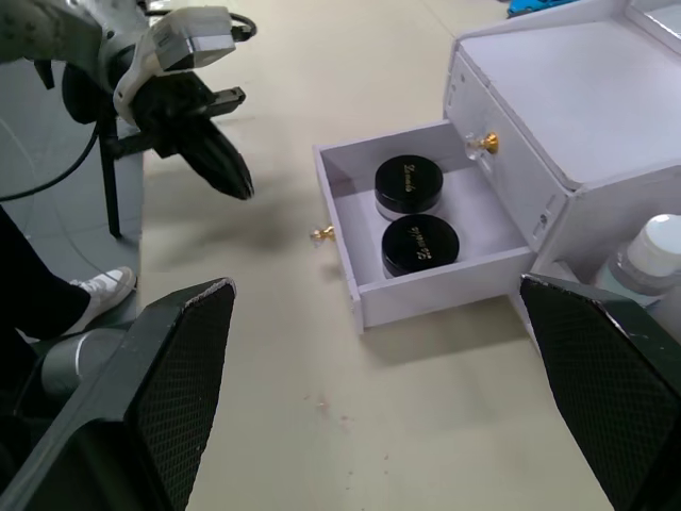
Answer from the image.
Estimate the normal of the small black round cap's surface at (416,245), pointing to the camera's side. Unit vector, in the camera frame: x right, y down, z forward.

[-0.17, -0.55, -0.82]

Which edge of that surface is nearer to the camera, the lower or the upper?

Lower.

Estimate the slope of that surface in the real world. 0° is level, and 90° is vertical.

7°.

